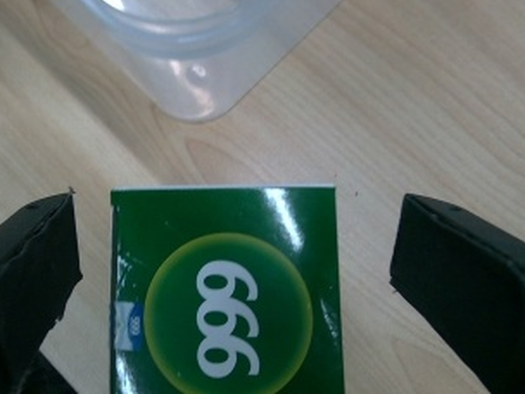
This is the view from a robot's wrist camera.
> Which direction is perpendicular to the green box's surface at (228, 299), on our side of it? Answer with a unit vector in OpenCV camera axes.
(0.12, -0.06, -0.99)
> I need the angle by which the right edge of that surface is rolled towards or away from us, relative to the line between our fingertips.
towards us by 3°
